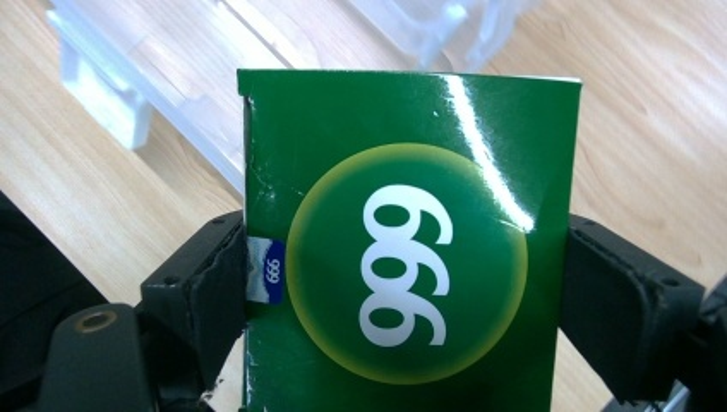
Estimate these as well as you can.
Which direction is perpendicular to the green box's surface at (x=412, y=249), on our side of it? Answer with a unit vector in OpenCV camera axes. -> x=-0.03, y=0.11, z=-0.99
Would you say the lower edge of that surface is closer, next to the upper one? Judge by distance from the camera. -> No.
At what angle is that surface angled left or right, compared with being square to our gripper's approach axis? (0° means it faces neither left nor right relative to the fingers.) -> Left by 2 degrees.
